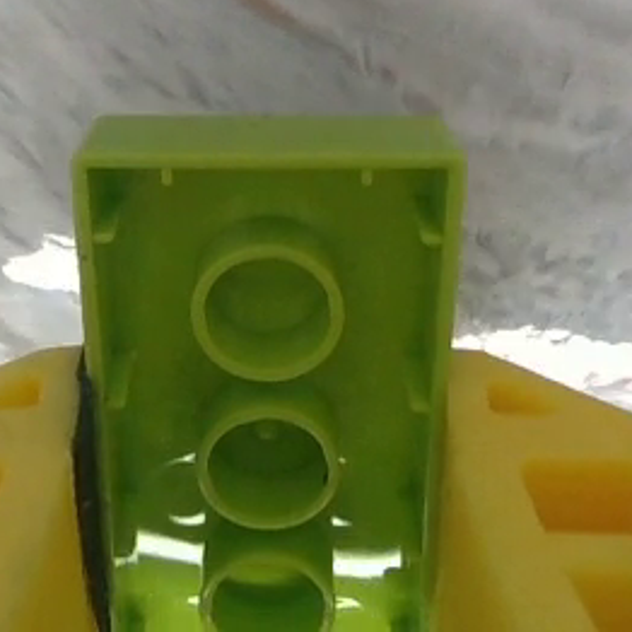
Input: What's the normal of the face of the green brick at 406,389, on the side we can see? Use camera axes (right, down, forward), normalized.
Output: [0.02, 0.44, -0.90]
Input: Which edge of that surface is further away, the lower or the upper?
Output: the lower edge
